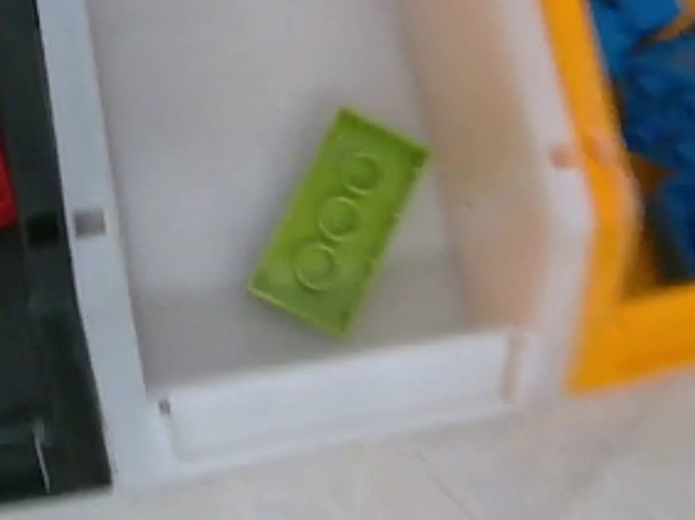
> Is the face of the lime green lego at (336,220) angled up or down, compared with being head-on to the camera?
Up
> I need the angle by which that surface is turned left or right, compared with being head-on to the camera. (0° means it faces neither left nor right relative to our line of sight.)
7 degrees right
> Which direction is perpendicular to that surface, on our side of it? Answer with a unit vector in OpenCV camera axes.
(0.12, -0.23, -0.97)
